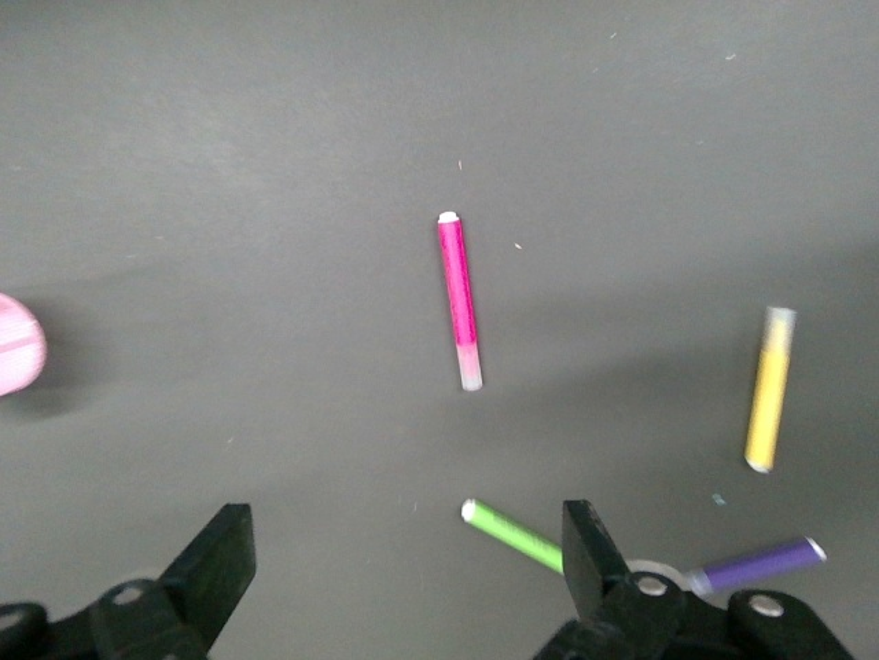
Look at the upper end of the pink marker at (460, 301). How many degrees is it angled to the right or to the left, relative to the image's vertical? 8° to the left
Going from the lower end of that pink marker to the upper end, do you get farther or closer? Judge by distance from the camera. closer
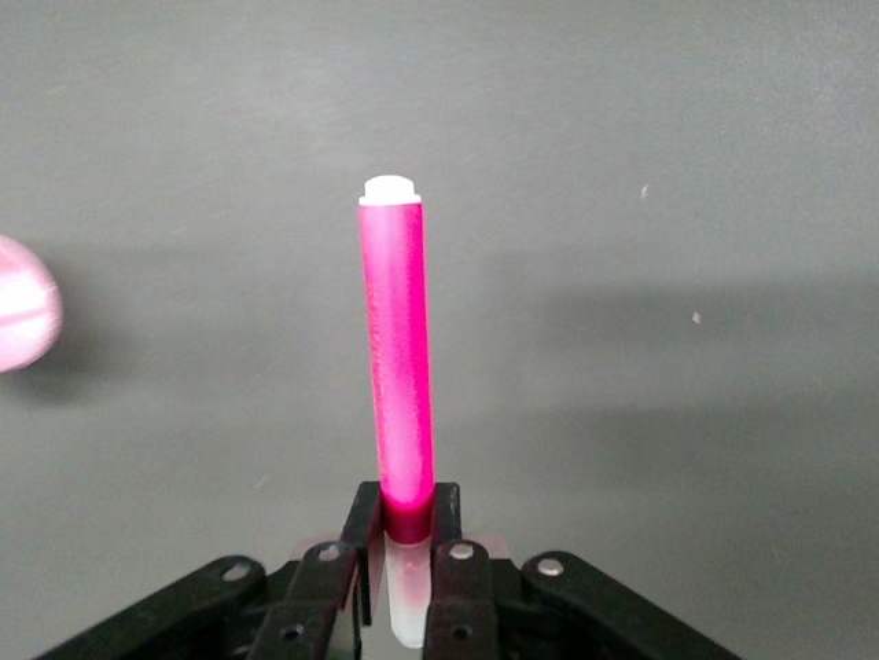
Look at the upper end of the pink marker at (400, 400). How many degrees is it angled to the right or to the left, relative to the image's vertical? 3° to the left
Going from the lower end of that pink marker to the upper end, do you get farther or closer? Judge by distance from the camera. closer
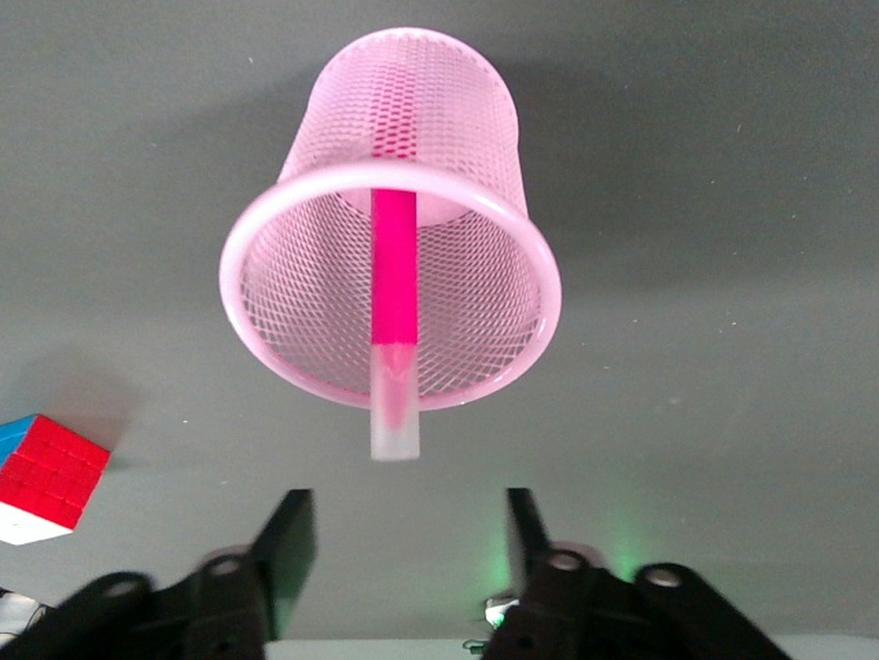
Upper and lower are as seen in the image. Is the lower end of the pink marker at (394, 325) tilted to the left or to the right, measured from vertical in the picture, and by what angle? 0°
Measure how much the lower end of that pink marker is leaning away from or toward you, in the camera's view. 3° away from me
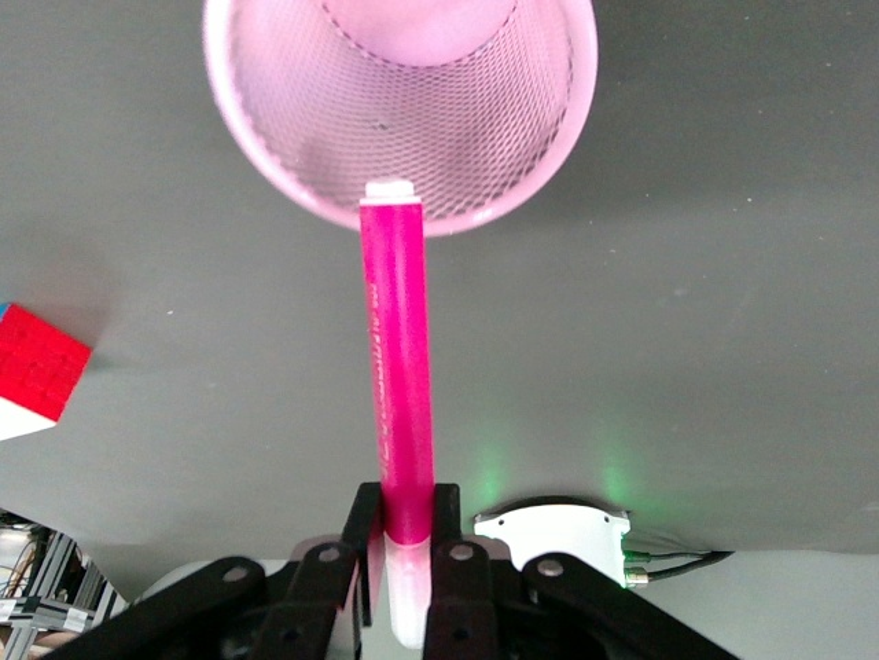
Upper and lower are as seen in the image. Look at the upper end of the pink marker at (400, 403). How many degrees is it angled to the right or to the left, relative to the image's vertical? 3° to the left
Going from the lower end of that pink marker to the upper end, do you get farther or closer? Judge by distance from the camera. closer
